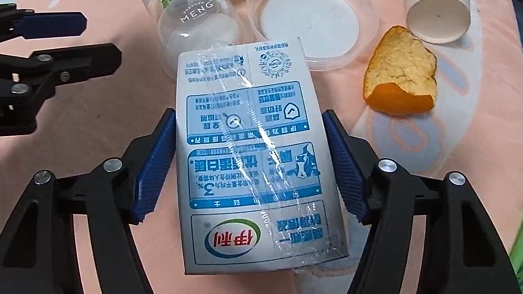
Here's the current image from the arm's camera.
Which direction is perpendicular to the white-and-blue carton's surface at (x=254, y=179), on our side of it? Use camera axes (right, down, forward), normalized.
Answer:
[-0.01, -0.27, -0.96]
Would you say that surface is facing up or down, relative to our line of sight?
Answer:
Up
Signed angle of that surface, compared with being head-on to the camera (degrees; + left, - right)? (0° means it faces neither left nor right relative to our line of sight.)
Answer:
2
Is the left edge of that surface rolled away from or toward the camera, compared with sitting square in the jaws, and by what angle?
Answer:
Away by 3°
